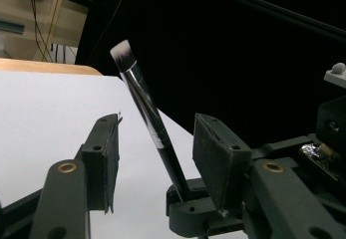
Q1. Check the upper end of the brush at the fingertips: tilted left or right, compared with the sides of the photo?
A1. Left.

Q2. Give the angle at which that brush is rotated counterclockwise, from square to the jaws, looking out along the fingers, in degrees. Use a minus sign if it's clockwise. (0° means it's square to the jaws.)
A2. 23

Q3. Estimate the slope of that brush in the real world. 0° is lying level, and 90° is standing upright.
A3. 43°.

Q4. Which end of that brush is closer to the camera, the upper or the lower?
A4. Upper.

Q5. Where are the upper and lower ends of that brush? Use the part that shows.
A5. (118, 42) and (187, 200)

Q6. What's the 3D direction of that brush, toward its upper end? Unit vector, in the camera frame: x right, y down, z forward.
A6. (-0.29, -0.78, -0.55)

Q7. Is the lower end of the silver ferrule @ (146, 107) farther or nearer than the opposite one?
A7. Farther.

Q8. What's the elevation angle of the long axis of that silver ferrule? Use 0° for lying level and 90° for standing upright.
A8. 43°.

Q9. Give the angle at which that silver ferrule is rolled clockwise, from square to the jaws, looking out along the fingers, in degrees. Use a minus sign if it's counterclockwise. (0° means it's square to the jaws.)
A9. -23

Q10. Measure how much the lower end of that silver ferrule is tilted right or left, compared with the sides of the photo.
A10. Right by 24°.

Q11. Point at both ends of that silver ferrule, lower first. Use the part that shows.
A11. (164, 147) and (128, 66)

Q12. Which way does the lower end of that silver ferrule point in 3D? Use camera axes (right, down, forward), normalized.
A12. (0.29, 0.78, 0.55)

